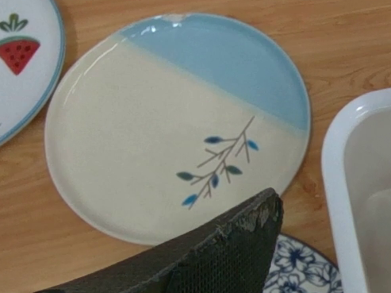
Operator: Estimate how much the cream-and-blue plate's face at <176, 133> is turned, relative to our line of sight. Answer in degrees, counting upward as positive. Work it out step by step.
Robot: Normal (right, down, forward): (-0.23, -0.32, -0.92)
Result: 21
